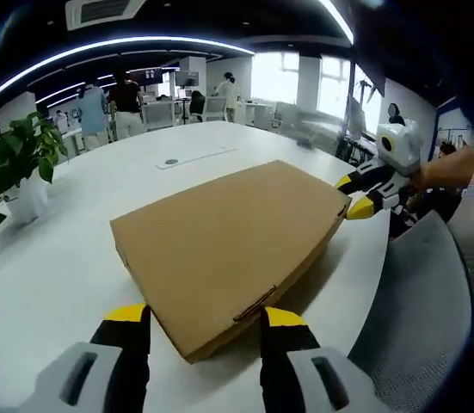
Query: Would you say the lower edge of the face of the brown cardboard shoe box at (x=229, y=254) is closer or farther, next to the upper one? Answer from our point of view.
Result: closer
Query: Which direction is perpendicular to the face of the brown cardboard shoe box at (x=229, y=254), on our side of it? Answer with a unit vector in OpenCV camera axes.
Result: (0.09, -0.82, -0.57)
